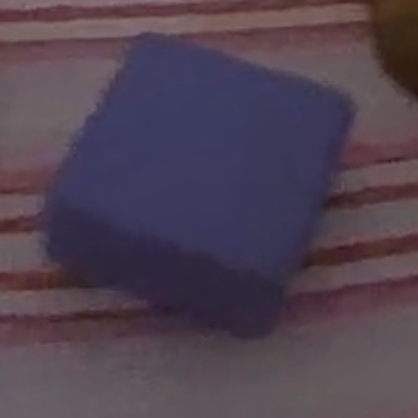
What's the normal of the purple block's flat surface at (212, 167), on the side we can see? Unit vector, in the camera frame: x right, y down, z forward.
[0.12, -0.51, -0.85]

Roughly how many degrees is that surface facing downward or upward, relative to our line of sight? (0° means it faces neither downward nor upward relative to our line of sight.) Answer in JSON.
{"direction": "up", "degrees": 33}

